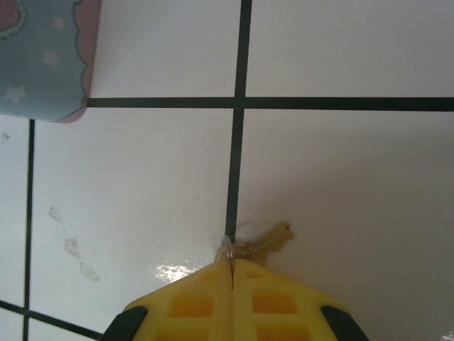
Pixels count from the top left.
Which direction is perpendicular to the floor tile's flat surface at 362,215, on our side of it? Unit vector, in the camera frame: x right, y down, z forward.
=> x=-0.32, y=0.02, z=-0.95
